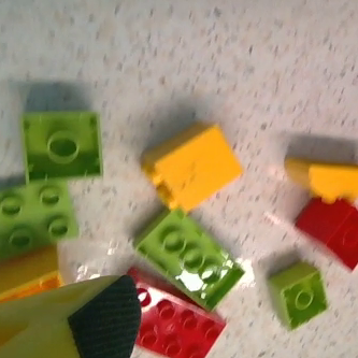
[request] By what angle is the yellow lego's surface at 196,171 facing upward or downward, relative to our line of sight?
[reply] 10° down
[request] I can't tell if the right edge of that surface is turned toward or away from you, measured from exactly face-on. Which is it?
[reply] away
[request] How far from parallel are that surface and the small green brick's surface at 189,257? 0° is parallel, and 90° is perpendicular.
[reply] 1°
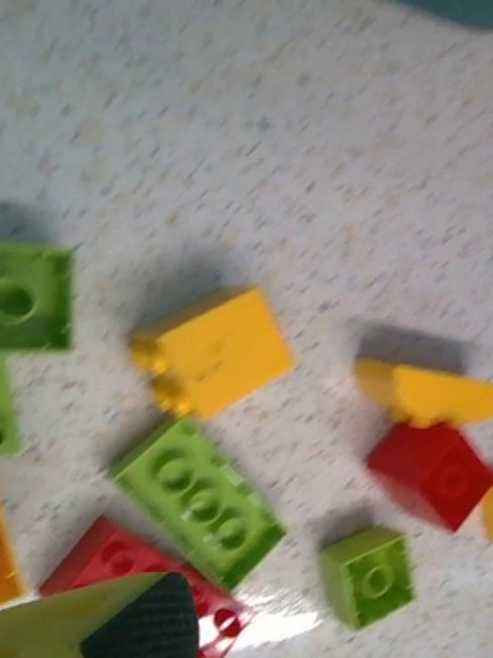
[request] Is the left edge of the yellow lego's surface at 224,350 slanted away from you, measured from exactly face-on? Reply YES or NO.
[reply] NO
